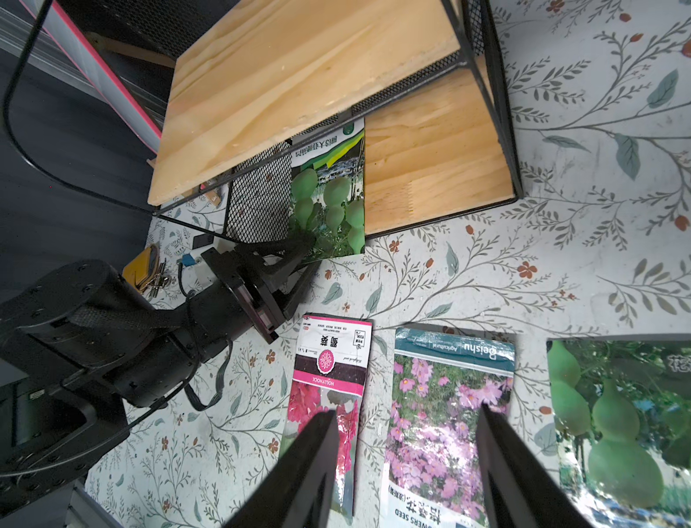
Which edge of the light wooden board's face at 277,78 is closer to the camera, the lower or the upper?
Lower
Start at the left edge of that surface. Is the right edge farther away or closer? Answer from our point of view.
Closer
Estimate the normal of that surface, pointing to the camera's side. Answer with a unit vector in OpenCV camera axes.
x=-0.64, y=-0.21, z=-0.74
